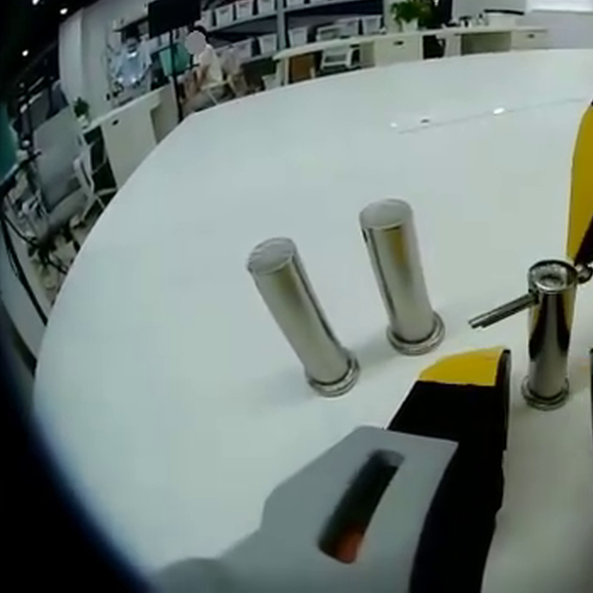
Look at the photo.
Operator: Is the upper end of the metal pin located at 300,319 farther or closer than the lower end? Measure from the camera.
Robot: closer
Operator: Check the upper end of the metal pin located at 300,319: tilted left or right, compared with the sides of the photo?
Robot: left
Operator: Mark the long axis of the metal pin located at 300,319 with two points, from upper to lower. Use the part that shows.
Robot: 263,242 and 346,391
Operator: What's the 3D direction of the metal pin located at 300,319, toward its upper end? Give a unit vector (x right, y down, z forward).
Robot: x=-0.36, y=-0.71, z=-0.60
